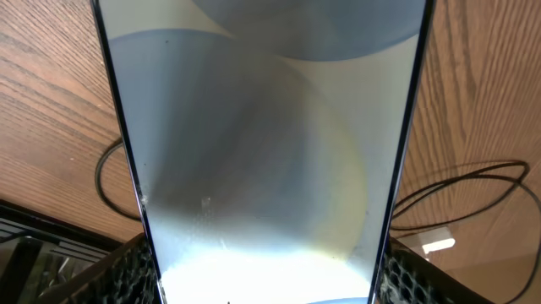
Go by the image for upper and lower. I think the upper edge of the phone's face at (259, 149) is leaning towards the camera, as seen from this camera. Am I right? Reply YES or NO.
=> YES
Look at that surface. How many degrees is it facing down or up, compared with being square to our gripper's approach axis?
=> up by 4 degrees
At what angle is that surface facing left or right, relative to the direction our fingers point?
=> 0 degrees
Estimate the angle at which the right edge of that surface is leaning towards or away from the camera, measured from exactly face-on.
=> towards by 3 degrees
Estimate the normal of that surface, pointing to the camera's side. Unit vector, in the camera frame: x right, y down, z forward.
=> (-0.01, 0.37, -0.93)
